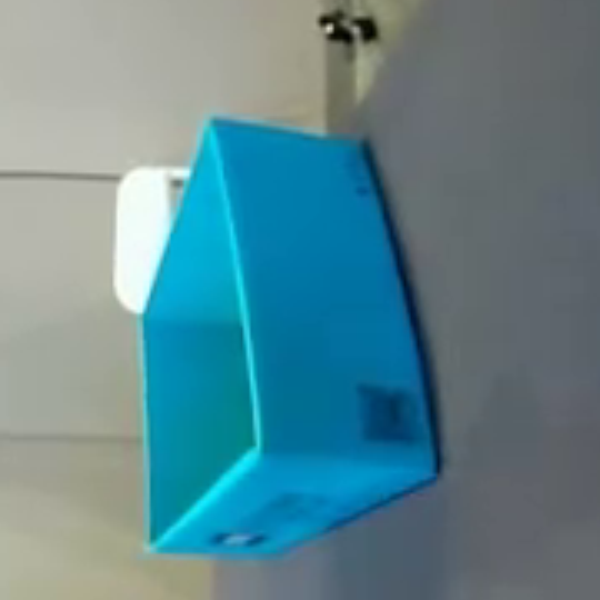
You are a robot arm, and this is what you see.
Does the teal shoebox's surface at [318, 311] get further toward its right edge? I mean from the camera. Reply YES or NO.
YES

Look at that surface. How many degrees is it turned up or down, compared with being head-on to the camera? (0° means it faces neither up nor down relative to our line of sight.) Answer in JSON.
{"direction": "up", "degrees": 32}

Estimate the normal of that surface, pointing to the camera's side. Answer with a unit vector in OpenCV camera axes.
(0.39, -0.50, -0.77)

